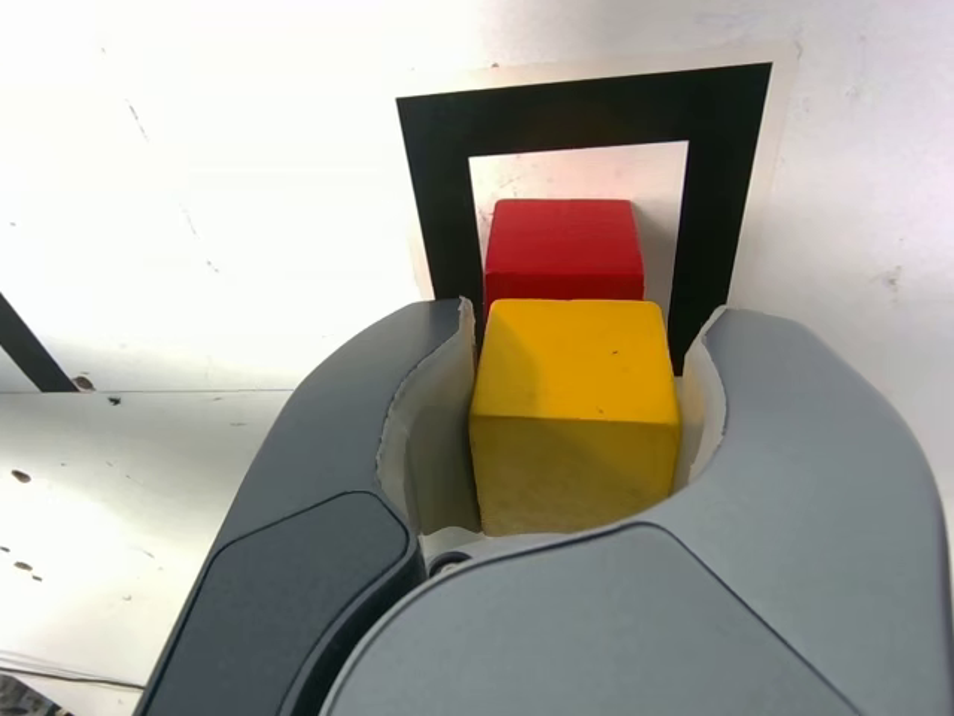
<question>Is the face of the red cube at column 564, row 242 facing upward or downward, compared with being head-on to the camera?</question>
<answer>Up</answer>
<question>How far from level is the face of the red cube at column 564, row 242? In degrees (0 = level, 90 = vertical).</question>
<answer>90 degrees</answer>
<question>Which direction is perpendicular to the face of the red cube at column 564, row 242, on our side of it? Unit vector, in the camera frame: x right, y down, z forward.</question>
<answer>(-0.05, -0.75, -0.66)</answer>
